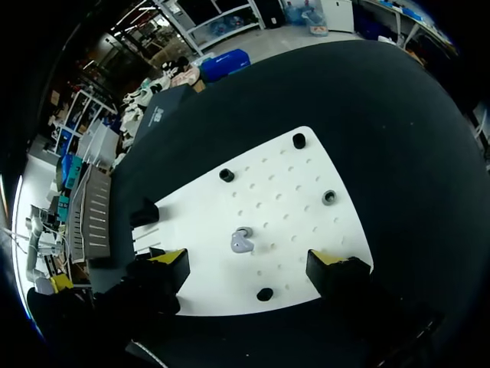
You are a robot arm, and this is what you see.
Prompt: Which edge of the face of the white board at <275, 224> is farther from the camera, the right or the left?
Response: the left edge

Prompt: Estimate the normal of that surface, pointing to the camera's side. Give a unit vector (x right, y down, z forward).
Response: [-0.37, -0.28, -0.88]

